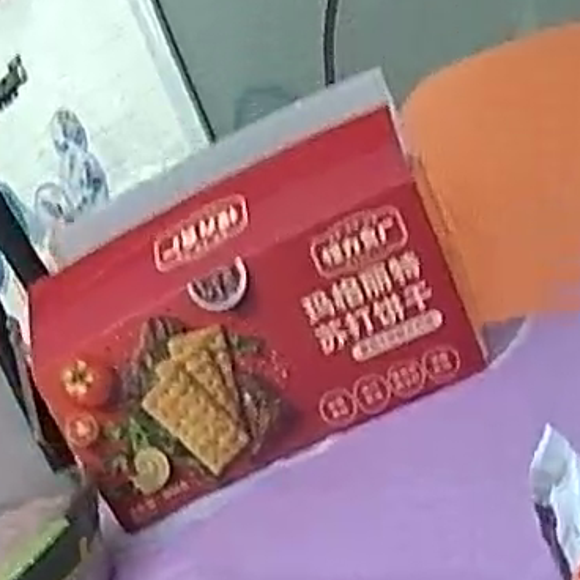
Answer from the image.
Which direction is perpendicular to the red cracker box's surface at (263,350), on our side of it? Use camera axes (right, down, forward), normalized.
[-0.14, 0.22, -0.97]
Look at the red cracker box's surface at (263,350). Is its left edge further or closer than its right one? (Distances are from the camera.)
Further
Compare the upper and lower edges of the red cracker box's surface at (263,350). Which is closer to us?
Upper
